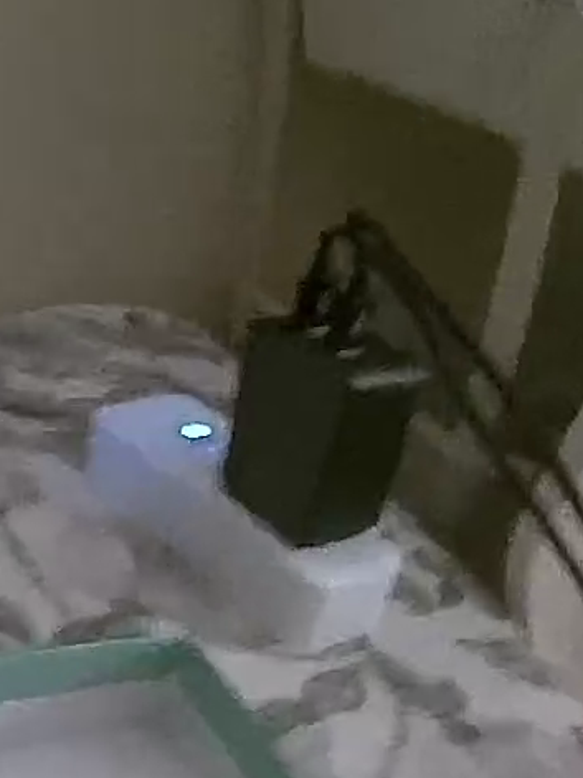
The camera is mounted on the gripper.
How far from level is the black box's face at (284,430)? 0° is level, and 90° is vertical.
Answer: 89°
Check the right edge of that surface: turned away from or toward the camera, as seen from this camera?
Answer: toward
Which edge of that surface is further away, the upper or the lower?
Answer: lower
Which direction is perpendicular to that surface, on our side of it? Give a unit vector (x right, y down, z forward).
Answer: [-0.65, 0.15, -0.75]
